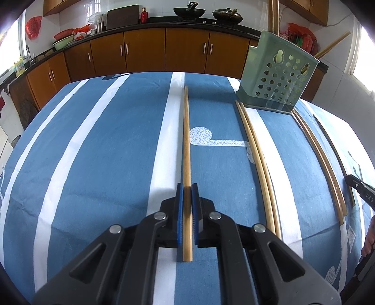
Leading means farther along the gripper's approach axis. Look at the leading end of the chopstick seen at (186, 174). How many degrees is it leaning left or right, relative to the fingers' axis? 0°.
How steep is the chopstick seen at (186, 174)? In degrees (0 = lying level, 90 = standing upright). 0°.
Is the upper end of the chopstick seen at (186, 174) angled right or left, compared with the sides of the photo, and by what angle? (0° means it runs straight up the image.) Left by 1°.
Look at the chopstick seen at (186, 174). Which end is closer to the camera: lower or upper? Lower.
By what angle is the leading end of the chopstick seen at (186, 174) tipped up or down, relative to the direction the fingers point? Up by 36°.
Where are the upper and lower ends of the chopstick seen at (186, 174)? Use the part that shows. (186, 85) and (187, 261)
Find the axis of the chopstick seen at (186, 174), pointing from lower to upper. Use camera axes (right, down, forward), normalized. [-0.01, -0.78, 0.63]
